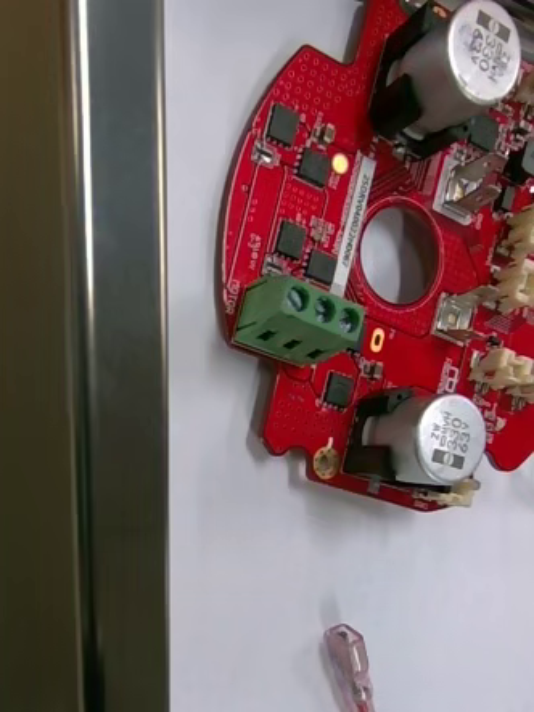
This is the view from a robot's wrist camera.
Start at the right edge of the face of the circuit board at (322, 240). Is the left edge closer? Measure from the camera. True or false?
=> true
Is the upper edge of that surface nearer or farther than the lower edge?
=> farther
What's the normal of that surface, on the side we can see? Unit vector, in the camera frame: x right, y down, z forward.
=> x=0.51, y=-0.09, z=-0.86
